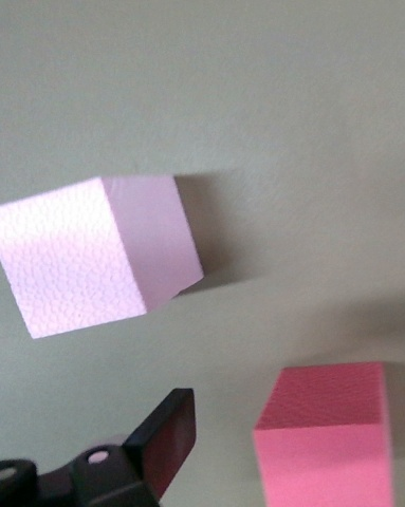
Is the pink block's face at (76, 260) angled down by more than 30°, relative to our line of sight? no
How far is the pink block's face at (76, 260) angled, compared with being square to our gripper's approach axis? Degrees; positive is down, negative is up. 5
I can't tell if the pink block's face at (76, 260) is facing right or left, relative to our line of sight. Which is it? left
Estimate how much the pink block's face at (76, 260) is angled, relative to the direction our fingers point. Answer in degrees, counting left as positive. 6
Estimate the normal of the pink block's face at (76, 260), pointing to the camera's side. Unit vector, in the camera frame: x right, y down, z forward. [-0.41, 0.17, -0.90]
